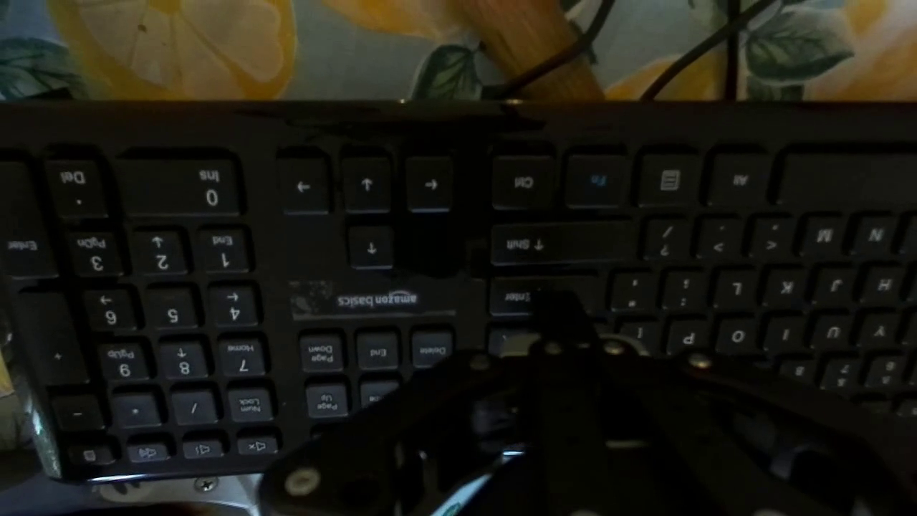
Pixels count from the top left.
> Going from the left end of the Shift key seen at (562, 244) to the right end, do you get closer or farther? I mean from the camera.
Farther
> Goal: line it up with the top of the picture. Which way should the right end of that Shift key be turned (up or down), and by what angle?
Turn it down by 1°
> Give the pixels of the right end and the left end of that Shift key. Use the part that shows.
(636, 242) and (491, 245)
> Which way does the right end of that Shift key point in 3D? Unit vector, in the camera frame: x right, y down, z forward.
x=1.00, y=-0.02, z=0.08
